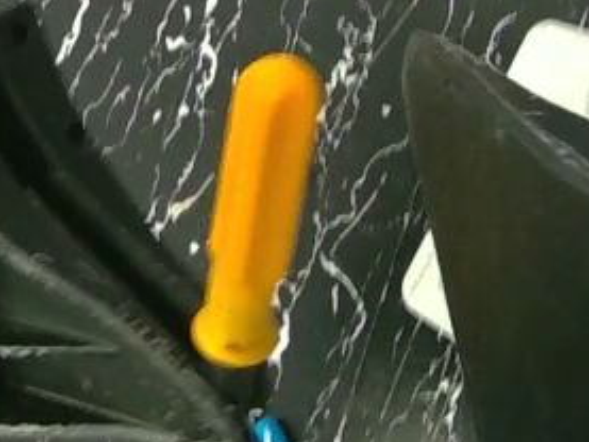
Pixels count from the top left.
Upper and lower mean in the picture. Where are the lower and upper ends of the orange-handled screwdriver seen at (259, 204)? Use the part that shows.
(229, 368) and (287, 55)
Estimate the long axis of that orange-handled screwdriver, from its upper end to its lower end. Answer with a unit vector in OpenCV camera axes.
(-0.18, 0.81, 0.55)
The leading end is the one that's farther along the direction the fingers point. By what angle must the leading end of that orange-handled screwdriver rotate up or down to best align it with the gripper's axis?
Turn it down by 57 degrees.
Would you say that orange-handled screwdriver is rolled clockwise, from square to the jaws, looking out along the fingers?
Yep.
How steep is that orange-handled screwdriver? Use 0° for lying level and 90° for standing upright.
33 degrees.
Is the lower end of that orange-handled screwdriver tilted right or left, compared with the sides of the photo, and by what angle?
Left by 10 degrees.
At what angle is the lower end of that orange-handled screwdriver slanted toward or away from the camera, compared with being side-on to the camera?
Away from the camera by 34 degrees.
